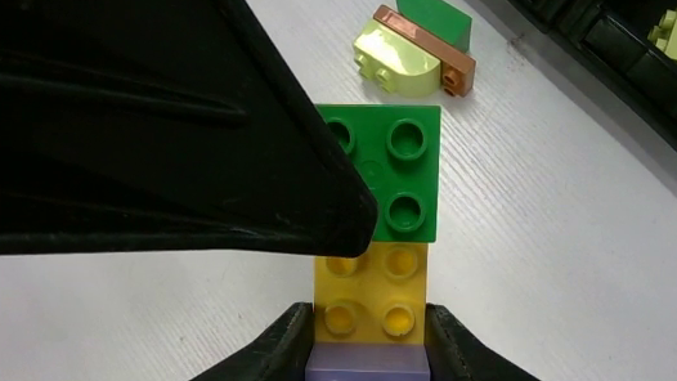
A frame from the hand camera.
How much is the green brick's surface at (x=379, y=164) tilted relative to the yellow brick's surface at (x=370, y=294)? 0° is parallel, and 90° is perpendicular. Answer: 3 degrees
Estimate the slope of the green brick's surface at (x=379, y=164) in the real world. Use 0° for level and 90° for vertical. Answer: 13 degrees
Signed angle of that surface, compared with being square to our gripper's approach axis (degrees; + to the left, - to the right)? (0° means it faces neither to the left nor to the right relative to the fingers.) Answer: 1
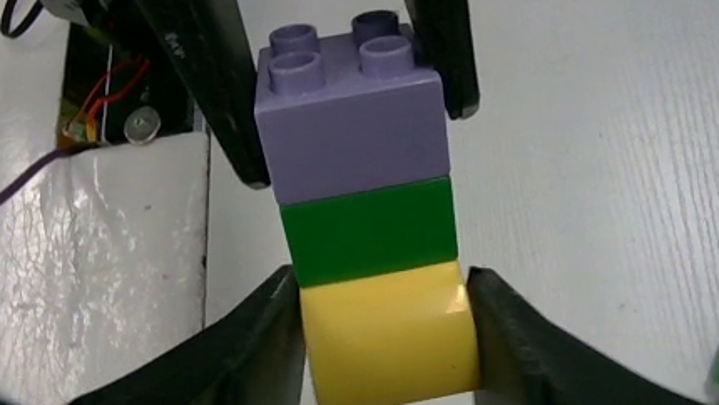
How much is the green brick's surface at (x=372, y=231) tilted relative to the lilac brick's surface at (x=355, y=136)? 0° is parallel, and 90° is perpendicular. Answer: 5 degrees
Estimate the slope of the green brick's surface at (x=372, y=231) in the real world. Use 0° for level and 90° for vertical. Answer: 50 degrees
